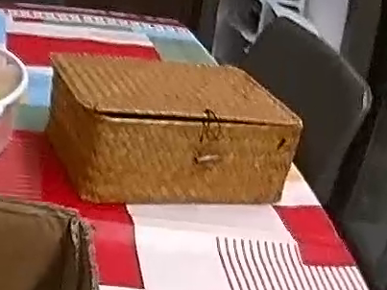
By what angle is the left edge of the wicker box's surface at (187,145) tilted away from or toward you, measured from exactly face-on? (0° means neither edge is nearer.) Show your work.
Normal (right, down, forward): [0.42, 0.44, -0.79]
Result: 28 deg toward
